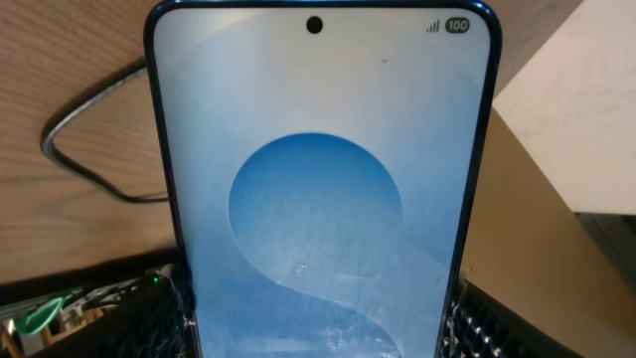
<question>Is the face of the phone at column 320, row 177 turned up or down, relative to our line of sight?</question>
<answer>Down.</answer>
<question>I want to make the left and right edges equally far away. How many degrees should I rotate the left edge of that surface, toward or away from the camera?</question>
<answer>Turn it 2 degrees toward the camera.</answer>
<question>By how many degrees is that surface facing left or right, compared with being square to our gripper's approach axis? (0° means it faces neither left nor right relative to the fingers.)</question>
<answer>2 degrees left.</answer>
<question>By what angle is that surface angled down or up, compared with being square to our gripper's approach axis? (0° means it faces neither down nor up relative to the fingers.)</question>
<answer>6 degrees up.</answer>
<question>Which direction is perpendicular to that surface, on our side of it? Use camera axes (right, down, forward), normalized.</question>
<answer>[-0.05, 0.34, -0.94]</answer>
